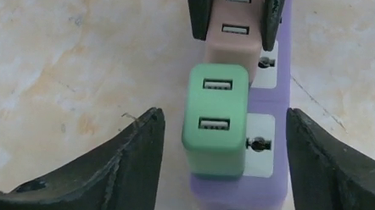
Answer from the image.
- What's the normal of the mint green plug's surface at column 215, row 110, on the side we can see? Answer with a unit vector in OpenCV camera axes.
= [-0.10, -0.41, -0.90]
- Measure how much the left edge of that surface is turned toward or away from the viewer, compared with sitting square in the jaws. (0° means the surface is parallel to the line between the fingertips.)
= away by 1°
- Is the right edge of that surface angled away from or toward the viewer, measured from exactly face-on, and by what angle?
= toward by 2°
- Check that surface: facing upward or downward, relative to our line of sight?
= up
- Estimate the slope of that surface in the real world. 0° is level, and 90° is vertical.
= 2°
